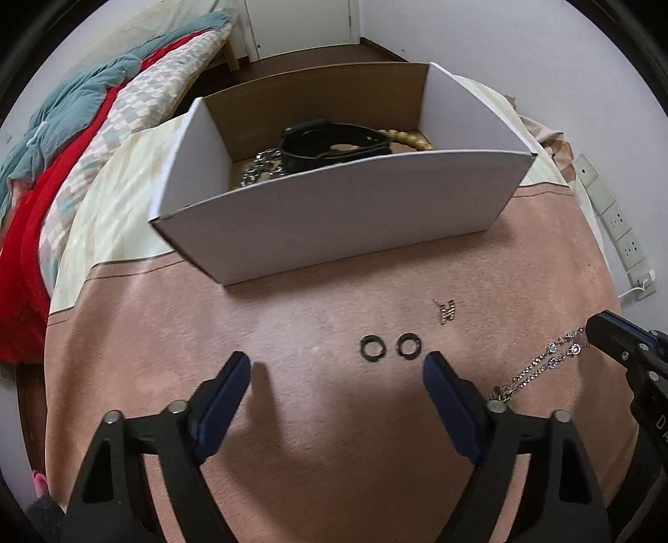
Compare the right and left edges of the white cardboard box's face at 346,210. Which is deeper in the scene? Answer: Right.
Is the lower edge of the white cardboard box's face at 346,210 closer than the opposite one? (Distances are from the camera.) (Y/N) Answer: N
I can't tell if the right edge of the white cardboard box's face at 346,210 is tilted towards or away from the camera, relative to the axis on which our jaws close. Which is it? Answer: Away.
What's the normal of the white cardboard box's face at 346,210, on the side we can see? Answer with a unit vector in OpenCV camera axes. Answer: [0.22, 0.88, -0.42]
